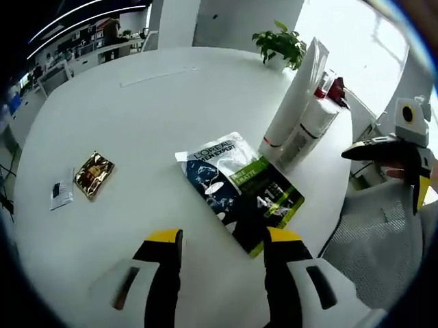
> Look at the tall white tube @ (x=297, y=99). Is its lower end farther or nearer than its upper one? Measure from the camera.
Farther.
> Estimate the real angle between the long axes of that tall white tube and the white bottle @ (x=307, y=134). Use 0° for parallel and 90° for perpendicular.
4°.
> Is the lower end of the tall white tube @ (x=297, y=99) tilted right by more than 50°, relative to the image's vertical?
No.
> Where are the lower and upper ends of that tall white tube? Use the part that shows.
(x=264, y=156) and (x=323, y=42)
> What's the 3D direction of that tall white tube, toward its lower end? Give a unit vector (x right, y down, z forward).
(-0.17, 0.59, 0.79)
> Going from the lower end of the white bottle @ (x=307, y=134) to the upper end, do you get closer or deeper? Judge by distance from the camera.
Closer.
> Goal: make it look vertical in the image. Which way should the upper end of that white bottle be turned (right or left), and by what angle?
Turn it left by 35°.
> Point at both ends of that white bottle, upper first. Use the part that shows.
(x=330, y=99) and (x=281, y=168)
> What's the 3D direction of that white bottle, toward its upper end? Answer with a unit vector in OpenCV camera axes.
(0.22, -0.62, -0.75)
